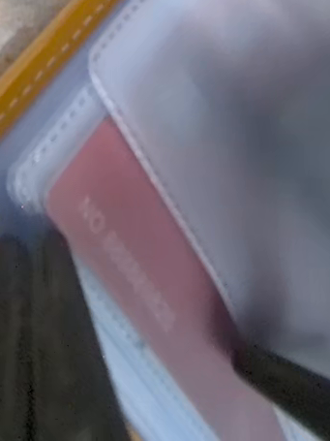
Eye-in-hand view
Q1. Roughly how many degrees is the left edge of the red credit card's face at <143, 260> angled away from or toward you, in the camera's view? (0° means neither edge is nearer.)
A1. toward by 37 degrees

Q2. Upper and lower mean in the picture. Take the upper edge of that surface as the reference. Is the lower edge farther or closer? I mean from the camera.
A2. farther

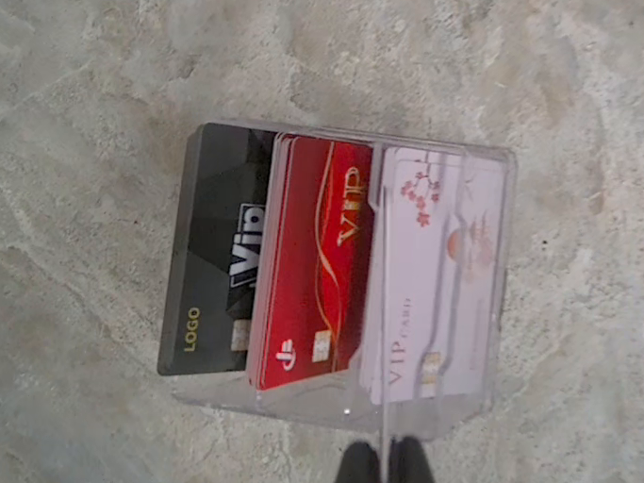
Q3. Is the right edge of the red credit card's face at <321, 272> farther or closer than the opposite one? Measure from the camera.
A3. farther

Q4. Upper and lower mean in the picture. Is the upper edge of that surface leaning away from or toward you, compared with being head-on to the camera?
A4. toward

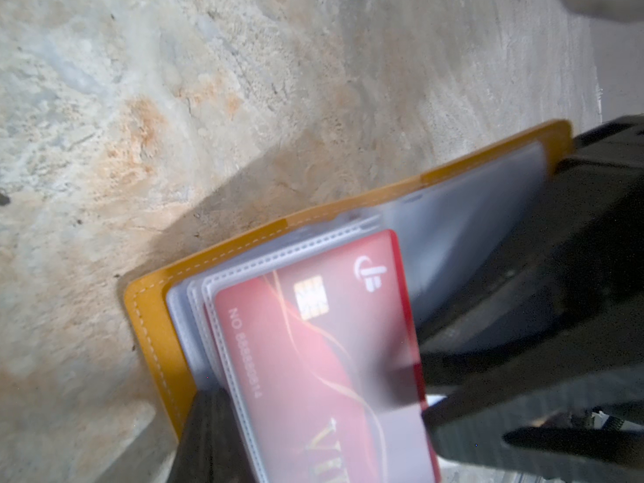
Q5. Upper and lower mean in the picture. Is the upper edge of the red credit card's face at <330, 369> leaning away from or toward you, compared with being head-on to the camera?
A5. toward

